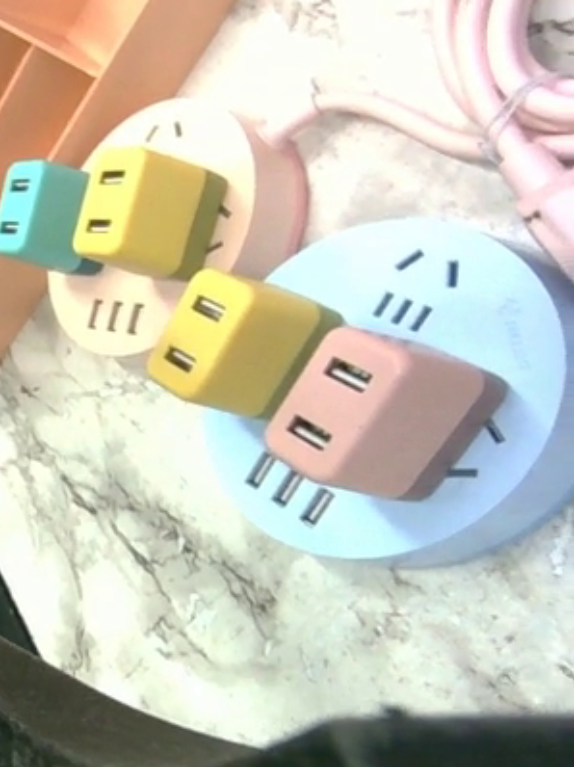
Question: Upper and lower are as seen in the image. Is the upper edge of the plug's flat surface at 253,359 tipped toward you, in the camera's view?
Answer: yep

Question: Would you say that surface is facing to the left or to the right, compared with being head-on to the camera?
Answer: right

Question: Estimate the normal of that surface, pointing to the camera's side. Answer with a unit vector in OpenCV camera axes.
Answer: x=0.65, y=0.43, z=-0.63

